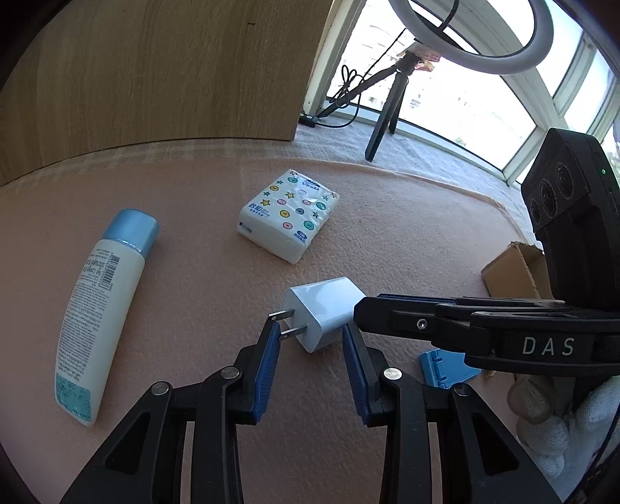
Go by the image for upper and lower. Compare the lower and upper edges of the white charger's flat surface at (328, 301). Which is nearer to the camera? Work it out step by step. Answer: Normal (right, down, forward): (0.35, -0.74, -0.57)
Result: lower
